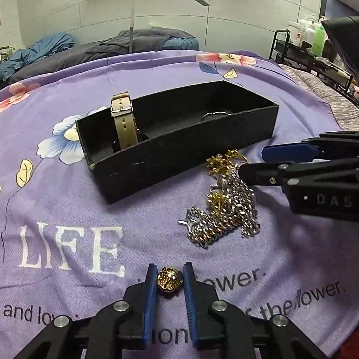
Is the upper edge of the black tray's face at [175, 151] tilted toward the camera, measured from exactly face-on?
yes
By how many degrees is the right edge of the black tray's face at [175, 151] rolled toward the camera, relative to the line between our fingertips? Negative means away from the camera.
-29
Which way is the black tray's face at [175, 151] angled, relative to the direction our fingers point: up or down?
down
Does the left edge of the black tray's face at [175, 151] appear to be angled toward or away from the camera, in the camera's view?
toward
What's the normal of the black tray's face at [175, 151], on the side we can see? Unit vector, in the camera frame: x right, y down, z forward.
x=0.51, y=0.57, z=-0.64
